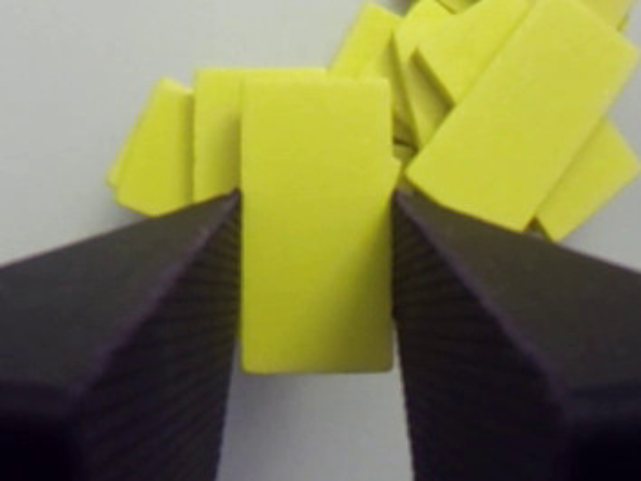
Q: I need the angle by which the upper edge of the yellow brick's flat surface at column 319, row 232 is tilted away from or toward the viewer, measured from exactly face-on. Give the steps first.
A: Normal (right, down, forward): (0.01, 0.09, -1.00)
Result: 5° toward the viewer.
